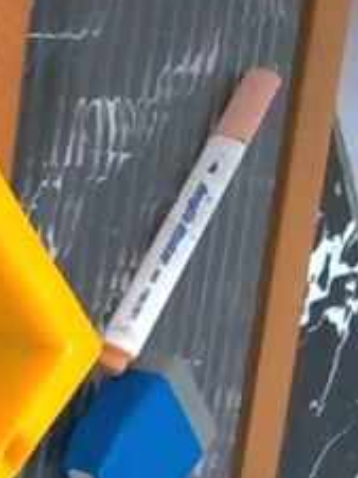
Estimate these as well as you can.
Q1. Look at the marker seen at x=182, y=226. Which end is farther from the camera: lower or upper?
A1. upper

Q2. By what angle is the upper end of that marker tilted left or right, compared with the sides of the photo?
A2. right by 28 deg

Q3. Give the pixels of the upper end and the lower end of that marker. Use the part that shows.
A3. x=265, y=69 and x=107, y=369

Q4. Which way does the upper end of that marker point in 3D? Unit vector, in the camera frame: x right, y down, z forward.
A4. [0.39, -0.79, 0.48]

